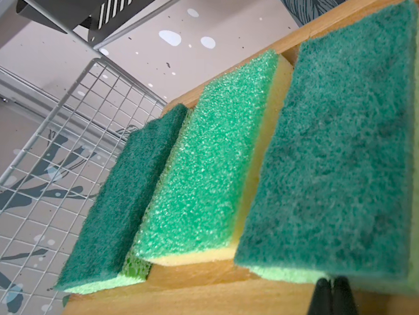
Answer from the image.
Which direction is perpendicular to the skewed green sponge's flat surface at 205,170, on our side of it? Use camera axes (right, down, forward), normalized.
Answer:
[-0.75, -0.46, -0.48]
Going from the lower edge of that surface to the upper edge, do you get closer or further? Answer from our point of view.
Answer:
Further
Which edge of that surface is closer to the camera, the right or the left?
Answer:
Right
